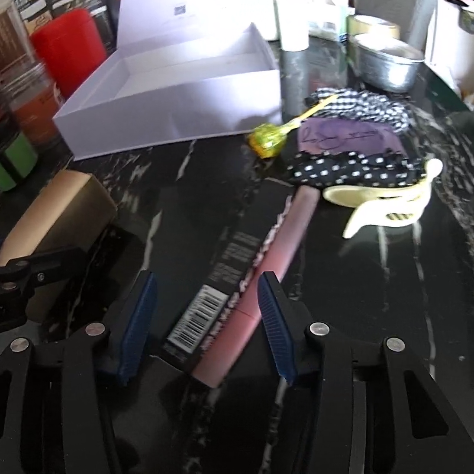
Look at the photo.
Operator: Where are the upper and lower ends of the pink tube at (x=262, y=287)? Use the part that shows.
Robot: (x=313, y=187) and (x=201, y=382)
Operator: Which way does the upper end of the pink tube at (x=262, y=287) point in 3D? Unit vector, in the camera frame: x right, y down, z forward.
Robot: x=0.49, y=-0.76, z=0.42
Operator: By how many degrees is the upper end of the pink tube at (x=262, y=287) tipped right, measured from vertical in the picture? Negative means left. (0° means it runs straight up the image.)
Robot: 30
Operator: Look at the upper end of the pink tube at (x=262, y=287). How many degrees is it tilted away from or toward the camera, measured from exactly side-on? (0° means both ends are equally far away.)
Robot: 22° away
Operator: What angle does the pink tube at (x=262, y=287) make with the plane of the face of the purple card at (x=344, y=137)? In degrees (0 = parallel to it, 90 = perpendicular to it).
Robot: 1°
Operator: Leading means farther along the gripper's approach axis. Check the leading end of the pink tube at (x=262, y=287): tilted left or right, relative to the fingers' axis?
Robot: right
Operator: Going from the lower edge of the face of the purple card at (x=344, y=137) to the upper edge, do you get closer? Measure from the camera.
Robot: no
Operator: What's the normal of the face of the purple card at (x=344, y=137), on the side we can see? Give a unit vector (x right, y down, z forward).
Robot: x=-0.11, y=-0.53, z=-0.84
